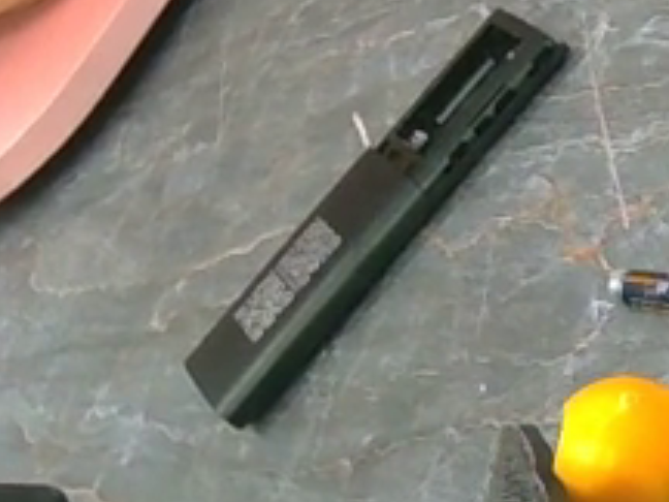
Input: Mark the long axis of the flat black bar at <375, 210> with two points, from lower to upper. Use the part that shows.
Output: <205, 403> and <541, 22>
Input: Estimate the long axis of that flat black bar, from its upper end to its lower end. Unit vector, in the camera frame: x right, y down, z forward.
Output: [-0.65, 0.76, 0.02]
